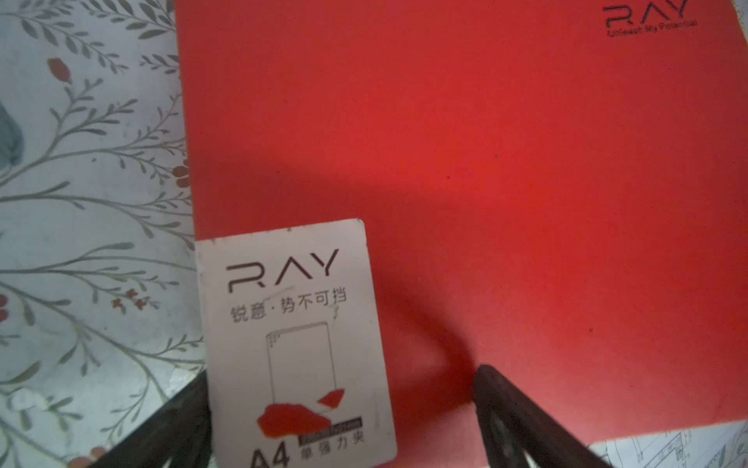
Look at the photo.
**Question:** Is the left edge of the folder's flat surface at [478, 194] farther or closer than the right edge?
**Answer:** Closer.

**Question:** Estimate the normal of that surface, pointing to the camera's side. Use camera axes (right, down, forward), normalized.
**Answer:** (0.17, -0.06, -0.98)

